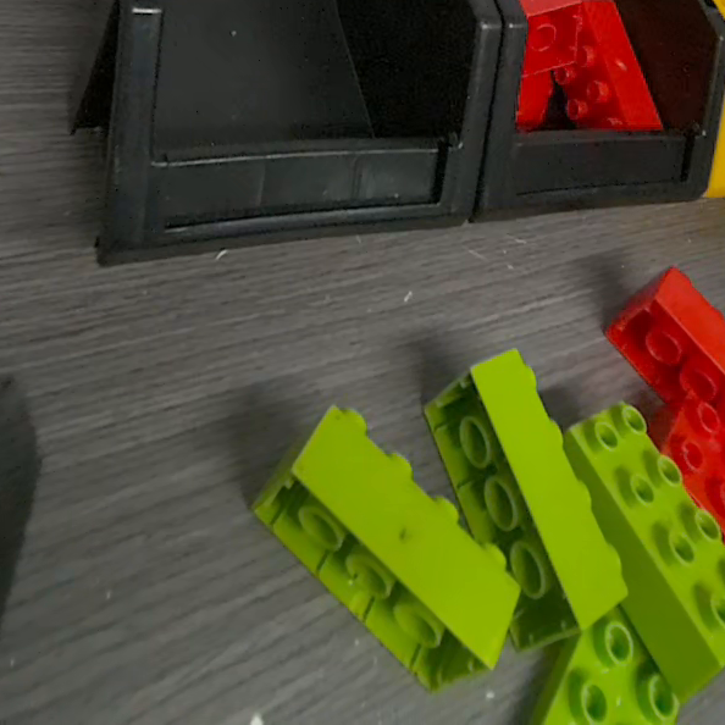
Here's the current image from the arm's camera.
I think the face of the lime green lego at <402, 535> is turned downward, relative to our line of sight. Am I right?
no
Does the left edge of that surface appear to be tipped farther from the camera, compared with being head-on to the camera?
no
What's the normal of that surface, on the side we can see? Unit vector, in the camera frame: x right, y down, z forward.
[0.39, -0.34, -0.86]
